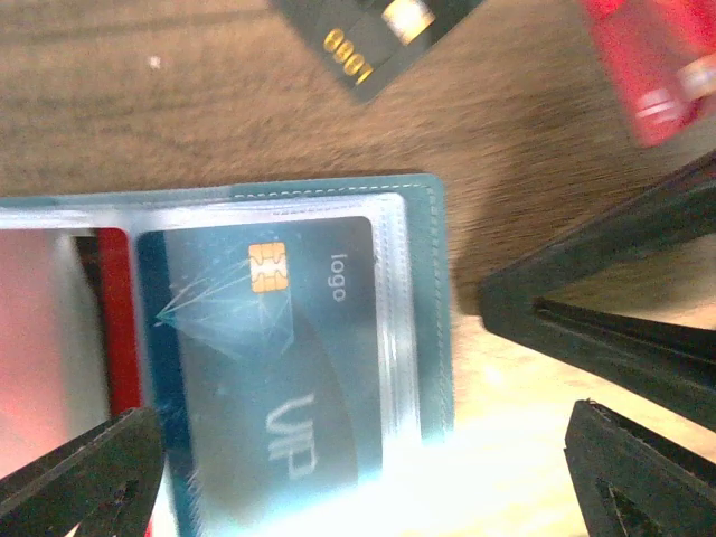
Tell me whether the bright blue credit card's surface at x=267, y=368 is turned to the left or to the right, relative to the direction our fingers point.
Right
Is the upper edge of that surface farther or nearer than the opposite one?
Nearer
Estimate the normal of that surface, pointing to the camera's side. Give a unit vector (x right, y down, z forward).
(0.14, 0.09, -0.99)
